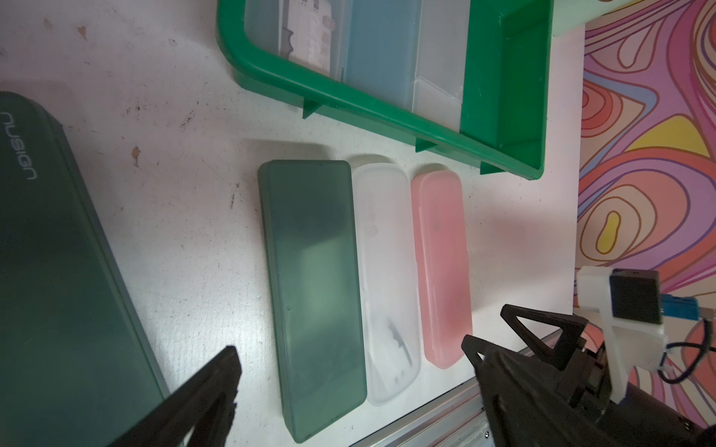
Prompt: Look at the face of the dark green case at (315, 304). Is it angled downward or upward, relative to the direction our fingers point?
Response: up

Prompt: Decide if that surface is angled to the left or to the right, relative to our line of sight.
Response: right

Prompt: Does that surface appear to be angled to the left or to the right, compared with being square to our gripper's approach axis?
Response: right

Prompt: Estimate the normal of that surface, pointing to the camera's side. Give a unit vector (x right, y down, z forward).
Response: x=0.55, y=0.03, z=-0.84

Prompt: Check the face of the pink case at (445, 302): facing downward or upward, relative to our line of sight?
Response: down

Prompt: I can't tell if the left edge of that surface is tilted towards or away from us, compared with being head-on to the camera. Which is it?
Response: towards

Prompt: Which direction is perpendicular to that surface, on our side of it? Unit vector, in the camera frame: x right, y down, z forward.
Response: x=0.54, y=0.08, z=-0.83

